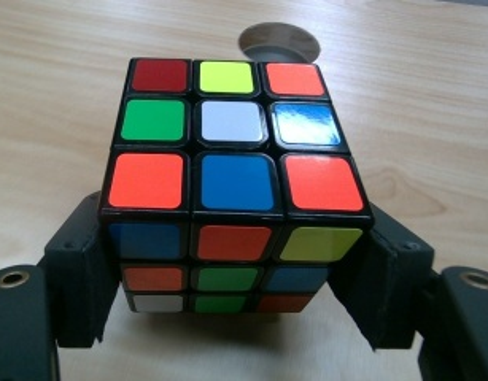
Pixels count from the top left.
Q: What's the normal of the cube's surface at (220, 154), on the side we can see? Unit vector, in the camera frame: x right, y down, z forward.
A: x=0.17, y=-0.55, z=-0.82
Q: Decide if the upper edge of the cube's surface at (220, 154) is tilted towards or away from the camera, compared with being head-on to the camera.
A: away
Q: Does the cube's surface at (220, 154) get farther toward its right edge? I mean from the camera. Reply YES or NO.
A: YES
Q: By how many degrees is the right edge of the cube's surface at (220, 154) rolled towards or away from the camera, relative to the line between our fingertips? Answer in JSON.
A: {"direction": "away", "degrees": 2}
